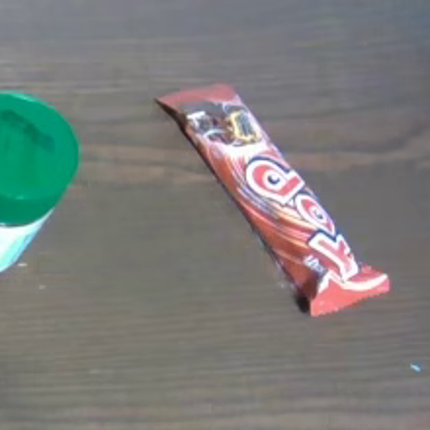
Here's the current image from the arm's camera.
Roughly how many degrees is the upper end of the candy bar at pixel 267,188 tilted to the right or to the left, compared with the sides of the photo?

To the left by 35°

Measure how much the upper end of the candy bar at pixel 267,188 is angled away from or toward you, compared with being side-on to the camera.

Away from me by 24°

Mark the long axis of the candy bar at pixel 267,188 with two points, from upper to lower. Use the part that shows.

189,76 and 350,307

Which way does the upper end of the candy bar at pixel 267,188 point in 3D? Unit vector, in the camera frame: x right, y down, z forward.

x=-0.46, y=-0.80, z=0.39

